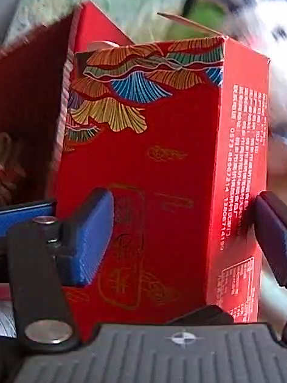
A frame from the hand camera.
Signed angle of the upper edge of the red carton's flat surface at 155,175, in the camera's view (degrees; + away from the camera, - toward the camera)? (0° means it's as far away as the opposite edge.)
0
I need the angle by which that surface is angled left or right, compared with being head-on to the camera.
34° left
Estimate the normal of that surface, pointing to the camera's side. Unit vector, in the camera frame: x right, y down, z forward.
x=-0.59, y=0.03, z=-0.81
